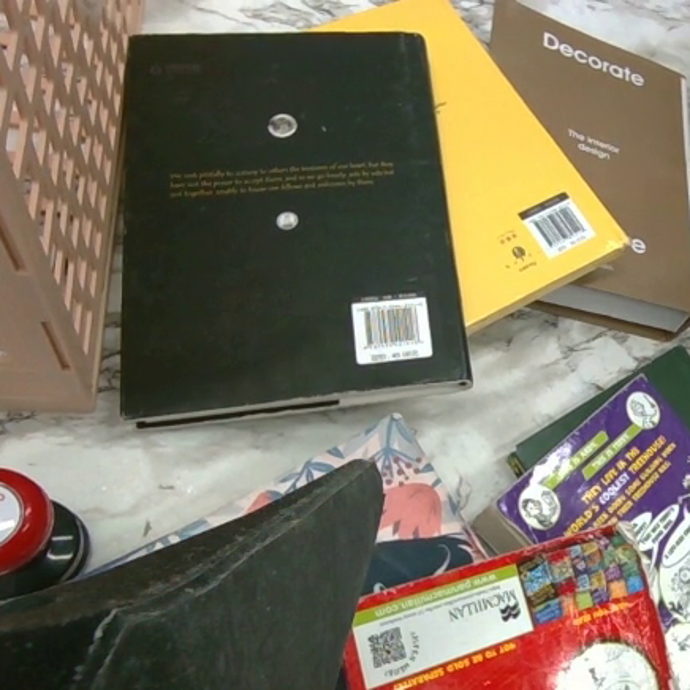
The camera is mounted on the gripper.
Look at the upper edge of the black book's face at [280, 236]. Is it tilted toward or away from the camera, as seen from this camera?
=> away from the camera
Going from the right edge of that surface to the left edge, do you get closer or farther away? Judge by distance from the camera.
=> farther away
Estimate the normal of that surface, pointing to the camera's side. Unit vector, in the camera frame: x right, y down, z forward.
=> (-0.17, -0.39, -0.90)
